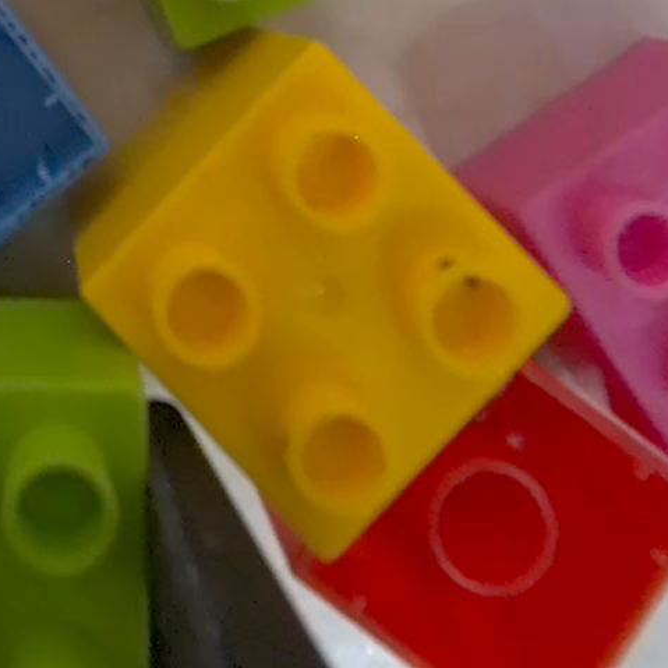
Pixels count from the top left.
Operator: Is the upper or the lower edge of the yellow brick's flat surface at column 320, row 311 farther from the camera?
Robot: lower
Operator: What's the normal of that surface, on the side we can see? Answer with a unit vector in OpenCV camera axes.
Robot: [0.29, 0.34, -0.89]
